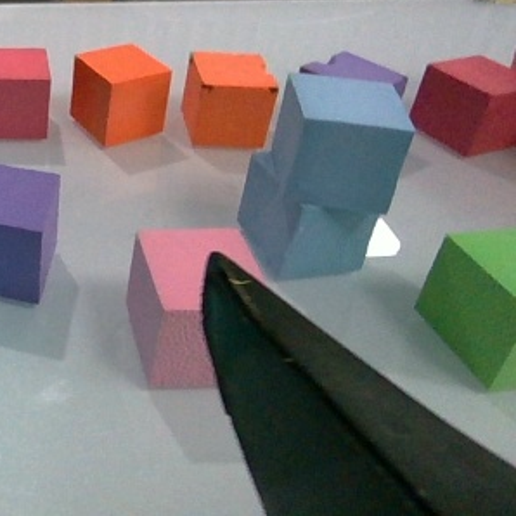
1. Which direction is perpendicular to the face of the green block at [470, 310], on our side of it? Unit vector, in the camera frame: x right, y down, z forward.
x=-0.90, y=0.15, z=-0.41
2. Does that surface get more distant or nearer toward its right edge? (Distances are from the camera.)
nearer
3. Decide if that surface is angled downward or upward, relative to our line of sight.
downward
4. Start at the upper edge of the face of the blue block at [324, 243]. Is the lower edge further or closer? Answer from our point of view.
further
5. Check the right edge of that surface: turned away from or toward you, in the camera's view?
away from me
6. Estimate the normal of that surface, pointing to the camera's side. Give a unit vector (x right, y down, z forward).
x=0.41, y=0.67, z=-0.62
